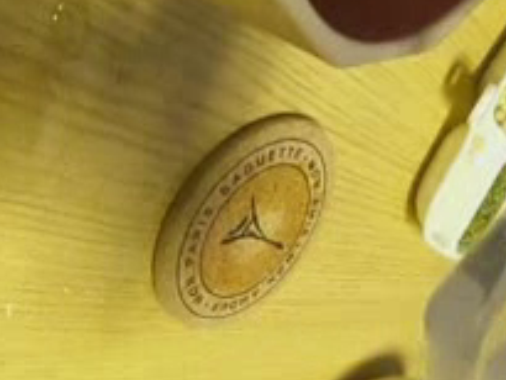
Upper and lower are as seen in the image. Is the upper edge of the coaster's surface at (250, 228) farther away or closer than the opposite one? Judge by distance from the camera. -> closer
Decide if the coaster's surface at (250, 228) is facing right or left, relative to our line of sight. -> right
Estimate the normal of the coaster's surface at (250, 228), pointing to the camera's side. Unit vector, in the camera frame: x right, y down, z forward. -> (0.70, 0.32, -0.63)
